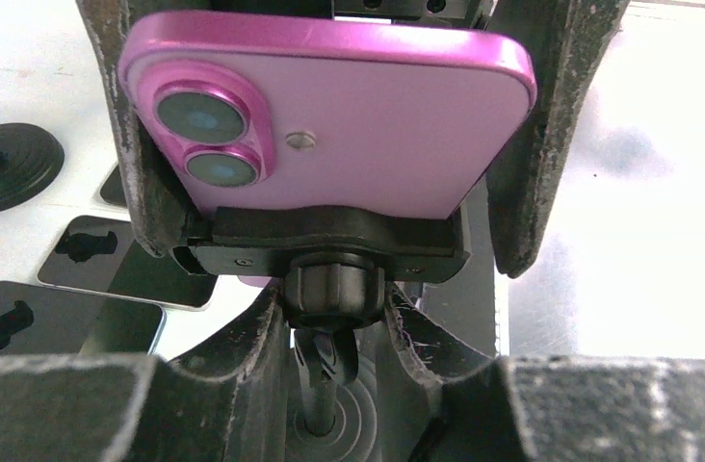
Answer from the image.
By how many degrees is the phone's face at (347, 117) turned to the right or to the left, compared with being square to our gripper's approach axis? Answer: 0 degrees
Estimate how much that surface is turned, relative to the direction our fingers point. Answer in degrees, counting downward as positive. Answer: 14
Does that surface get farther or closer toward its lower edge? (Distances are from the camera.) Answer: farther
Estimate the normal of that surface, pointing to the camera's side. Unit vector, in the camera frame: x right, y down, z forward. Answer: (0.01, 0.91, -0.43)
